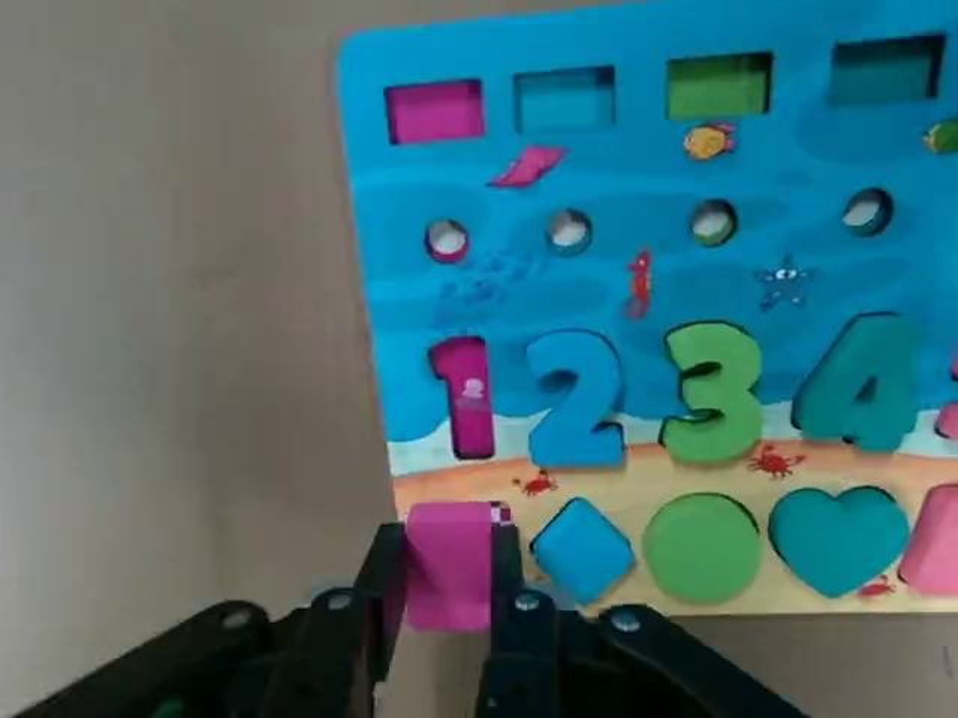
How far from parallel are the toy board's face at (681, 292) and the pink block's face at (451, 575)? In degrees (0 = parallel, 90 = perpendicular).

6°

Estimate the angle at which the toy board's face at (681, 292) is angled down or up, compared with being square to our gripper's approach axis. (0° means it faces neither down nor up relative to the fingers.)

10° down

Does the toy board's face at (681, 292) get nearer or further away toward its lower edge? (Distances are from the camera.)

further away

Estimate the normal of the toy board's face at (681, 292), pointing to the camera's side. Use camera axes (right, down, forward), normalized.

x=-0.09, y=0.28, z=-0.96

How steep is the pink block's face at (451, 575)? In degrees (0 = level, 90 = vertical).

5°

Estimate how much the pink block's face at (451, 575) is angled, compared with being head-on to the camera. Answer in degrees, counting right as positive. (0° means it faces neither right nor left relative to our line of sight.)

-3

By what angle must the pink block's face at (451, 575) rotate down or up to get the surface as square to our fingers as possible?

turn it 6° up

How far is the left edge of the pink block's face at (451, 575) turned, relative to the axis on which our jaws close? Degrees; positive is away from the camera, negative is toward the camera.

-1

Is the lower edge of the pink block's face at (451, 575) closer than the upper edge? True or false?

false

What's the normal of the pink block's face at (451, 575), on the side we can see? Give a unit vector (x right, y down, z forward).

x=-0.01, y=0.22, z=-0.98

